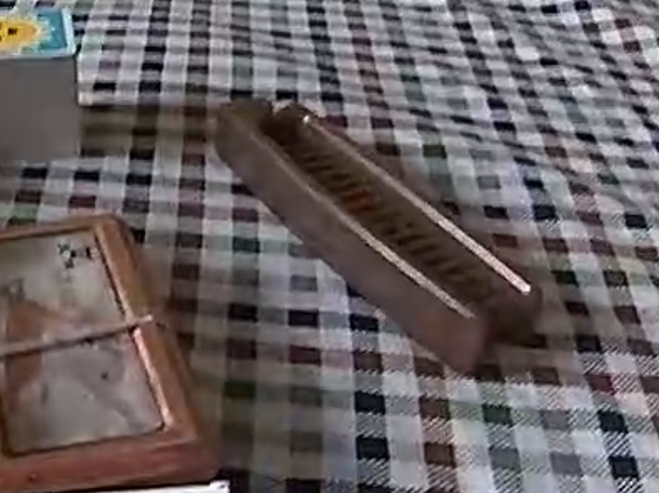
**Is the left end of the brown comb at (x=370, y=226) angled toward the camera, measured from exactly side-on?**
No

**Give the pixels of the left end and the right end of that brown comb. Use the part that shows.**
(x=224, y=104) and (x=509, y=353)

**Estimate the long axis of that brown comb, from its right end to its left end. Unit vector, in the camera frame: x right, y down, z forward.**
(-0.58, -0.53, 0.61)

